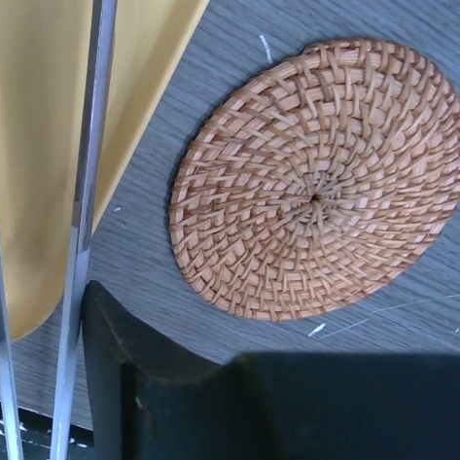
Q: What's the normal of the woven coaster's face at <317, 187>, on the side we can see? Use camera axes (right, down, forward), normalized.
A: [0.40, 0.42, -0.81]
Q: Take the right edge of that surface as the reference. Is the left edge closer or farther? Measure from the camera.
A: Closer
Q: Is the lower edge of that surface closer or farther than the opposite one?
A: Farther
